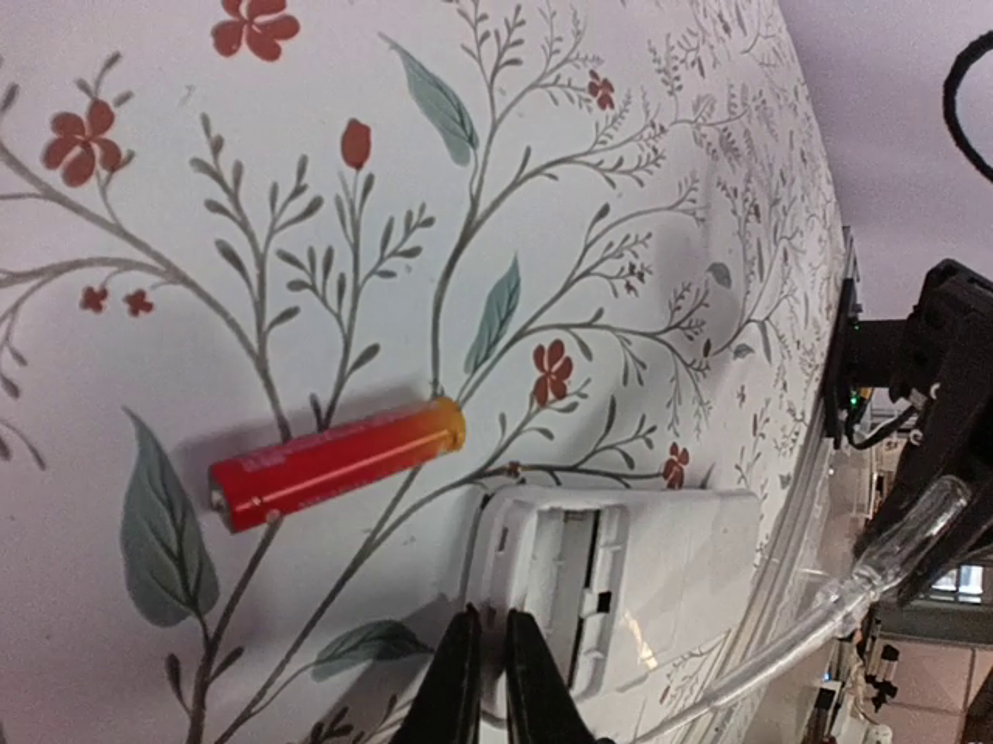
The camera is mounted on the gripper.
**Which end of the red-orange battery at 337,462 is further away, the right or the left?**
right

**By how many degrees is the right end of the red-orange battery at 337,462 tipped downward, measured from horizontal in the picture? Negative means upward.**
-18

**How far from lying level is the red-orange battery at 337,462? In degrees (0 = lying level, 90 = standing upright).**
1 degree

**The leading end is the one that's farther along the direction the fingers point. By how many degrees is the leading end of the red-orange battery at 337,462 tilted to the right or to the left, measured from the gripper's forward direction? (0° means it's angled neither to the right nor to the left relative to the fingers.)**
right by 45 degrees

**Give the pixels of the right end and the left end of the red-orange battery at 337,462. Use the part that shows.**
463,419 and 211,503

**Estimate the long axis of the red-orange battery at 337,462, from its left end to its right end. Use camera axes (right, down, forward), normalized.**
x=0.69, y=-0.20, z=0.69

